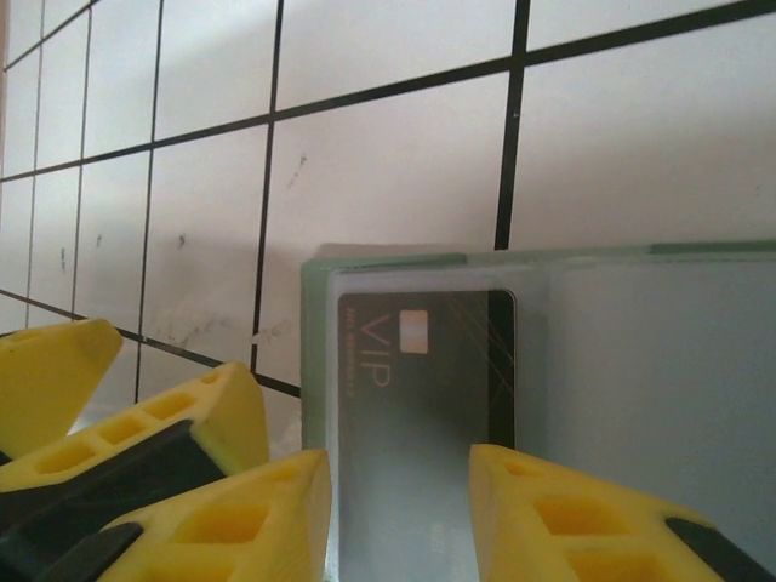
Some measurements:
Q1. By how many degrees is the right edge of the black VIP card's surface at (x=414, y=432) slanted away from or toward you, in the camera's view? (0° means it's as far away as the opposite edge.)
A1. Toward by 37°

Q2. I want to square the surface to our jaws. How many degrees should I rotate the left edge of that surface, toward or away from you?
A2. Turn it toward me by 39°

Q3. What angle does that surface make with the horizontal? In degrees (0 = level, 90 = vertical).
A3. 1°

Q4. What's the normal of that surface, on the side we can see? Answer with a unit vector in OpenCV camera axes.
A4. x=-0.64, y=-0.03, z=-0.77

